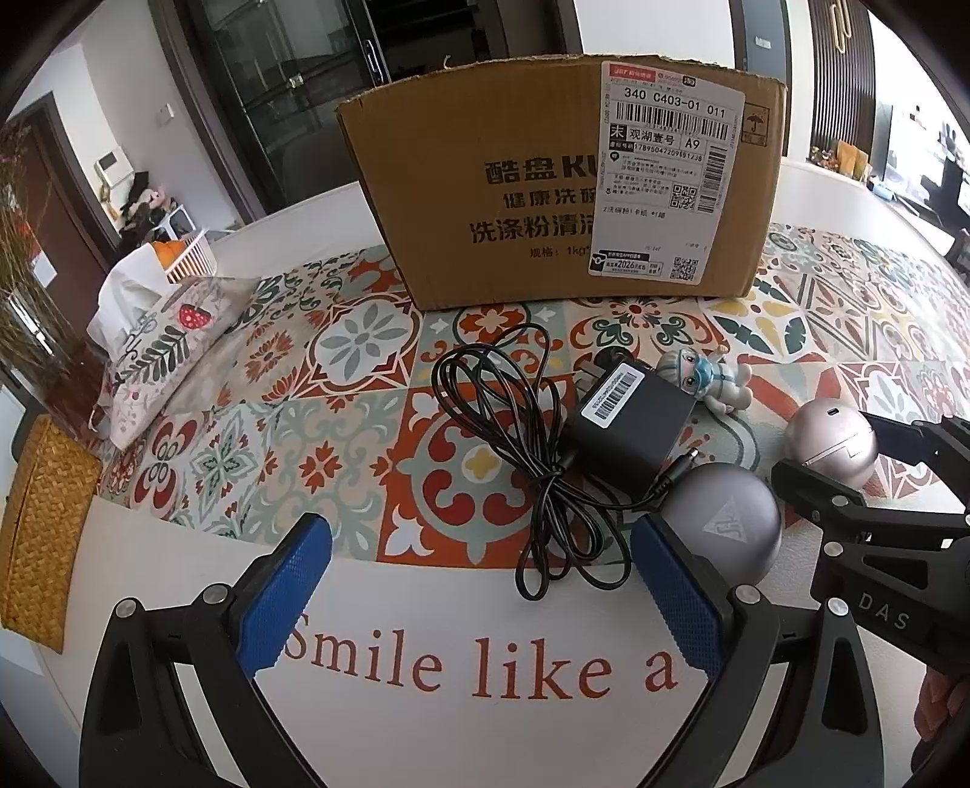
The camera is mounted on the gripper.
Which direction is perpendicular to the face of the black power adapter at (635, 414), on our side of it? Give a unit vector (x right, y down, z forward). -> [-0.03, -0.64, -0.76]
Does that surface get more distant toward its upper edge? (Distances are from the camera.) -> yep
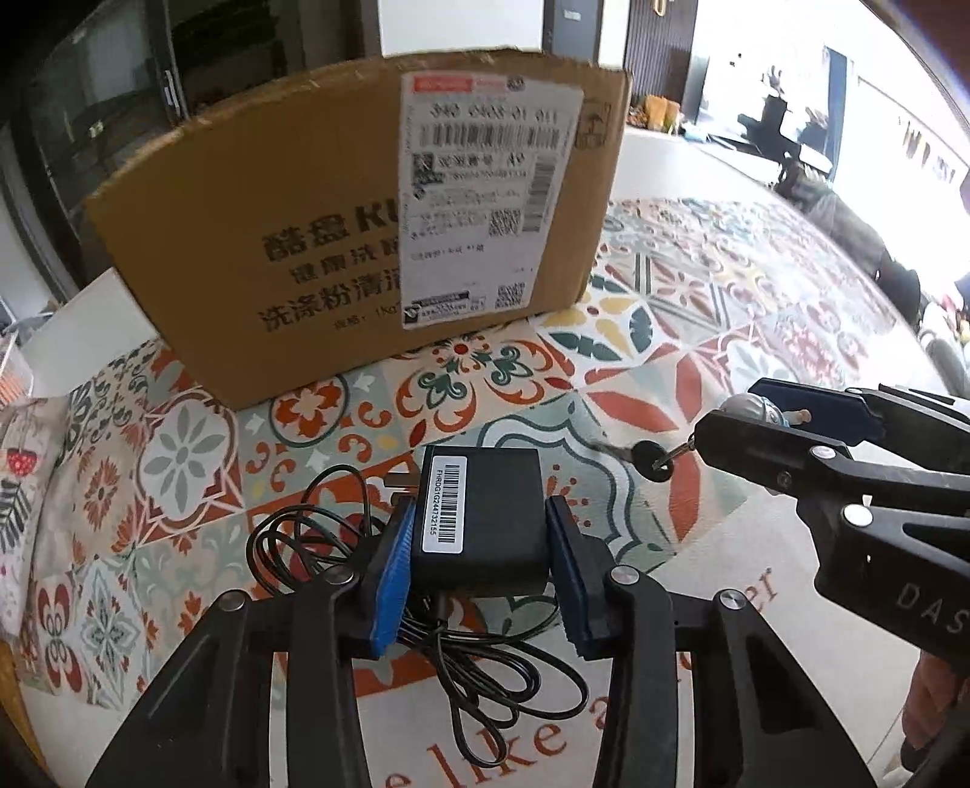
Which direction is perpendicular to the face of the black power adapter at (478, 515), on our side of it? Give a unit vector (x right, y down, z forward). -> [0.07, -0.73, -0.68]
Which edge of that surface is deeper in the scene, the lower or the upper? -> upper
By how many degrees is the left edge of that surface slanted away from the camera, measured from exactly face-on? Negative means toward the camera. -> -3
